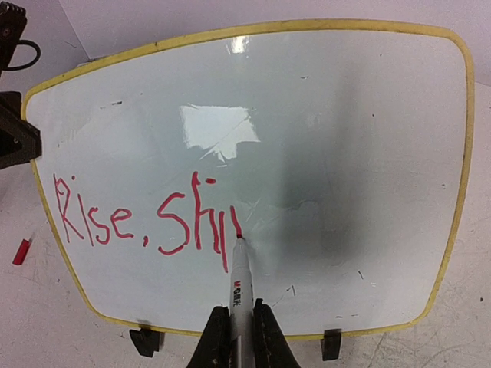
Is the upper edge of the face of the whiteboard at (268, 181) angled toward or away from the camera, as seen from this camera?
Toward.

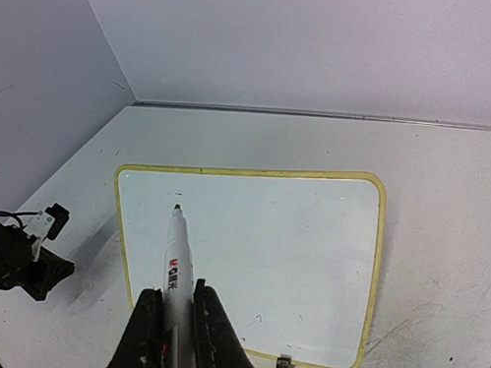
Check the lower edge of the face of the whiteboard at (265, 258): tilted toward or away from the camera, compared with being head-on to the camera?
Away.

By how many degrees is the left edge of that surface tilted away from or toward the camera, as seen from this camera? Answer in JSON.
{"direction": "away", "degrees": 22}

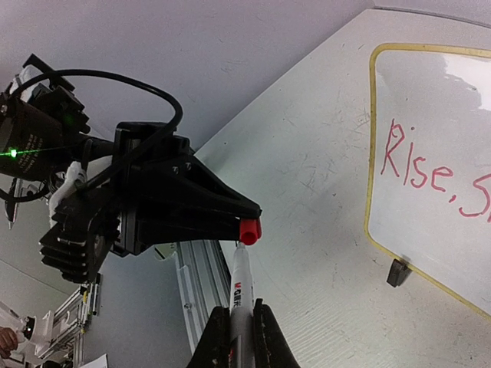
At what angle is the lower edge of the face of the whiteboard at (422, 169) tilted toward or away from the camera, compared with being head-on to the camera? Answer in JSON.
{"direction": "away", "degrees": 17}

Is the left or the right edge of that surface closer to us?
Right.

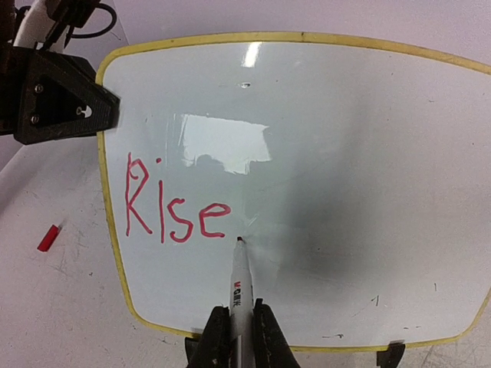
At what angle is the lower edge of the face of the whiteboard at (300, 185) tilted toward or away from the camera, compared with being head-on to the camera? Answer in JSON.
{"direction": "away", "degrees": 16}

